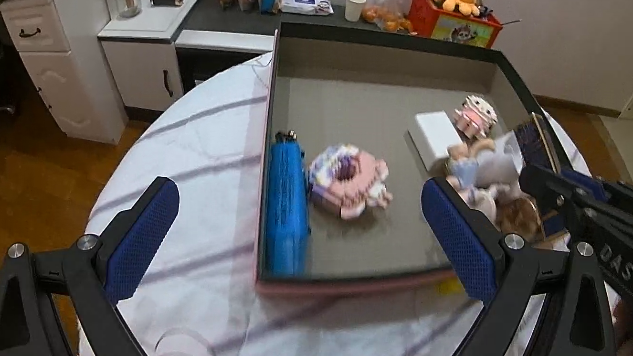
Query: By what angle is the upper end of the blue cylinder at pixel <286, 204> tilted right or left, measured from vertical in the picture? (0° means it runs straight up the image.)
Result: 0 deg
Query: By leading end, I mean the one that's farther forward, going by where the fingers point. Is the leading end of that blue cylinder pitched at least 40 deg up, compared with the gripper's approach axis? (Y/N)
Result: N
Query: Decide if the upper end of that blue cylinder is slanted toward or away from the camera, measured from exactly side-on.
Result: away
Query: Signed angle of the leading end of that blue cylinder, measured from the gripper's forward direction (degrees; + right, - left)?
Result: -1
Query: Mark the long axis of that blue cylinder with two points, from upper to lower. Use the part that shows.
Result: <286, 131> and <286, 277>
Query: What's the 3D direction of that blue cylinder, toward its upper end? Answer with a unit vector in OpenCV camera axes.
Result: x=-0.06, y=-0.86, z=0.51
